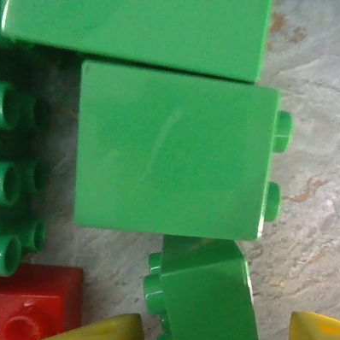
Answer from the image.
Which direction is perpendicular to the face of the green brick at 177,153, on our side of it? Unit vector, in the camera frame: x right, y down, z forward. x=-0.01, y=0.08, z=-1.00
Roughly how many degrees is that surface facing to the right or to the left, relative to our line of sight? Right by 1°
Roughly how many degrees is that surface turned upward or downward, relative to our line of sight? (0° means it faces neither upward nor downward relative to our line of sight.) Down by 2°
